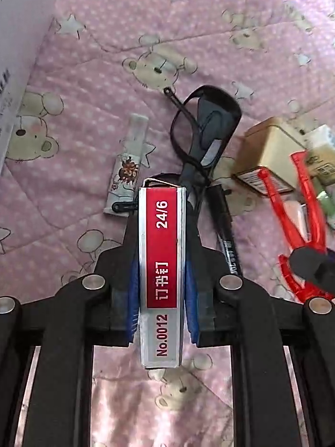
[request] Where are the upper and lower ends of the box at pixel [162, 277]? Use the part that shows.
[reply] [159, 185] and [165, 368]
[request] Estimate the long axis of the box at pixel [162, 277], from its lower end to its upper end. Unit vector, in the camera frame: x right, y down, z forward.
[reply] x=-0.03, y=-0.99, z=-0.14
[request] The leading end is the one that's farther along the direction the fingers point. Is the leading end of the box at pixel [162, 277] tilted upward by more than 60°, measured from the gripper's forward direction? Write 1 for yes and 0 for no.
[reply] 1
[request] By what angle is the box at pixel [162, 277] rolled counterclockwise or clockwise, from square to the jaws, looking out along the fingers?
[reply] 2° counterclockwise
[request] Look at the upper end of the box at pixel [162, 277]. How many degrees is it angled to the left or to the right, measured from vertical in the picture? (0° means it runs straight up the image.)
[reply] 2° to the left
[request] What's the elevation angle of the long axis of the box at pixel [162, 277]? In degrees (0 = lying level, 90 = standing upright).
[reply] 8°
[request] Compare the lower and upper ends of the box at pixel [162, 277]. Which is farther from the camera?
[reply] The lower end
